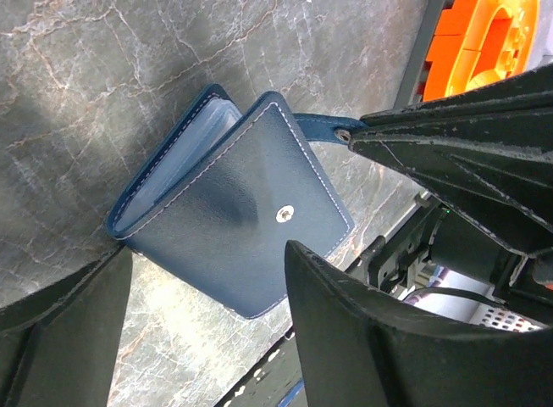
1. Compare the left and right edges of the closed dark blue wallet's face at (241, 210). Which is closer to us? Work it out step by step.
Normal (right, down, forward): [0.54, 0.53, -0.66]
Result: the left edge
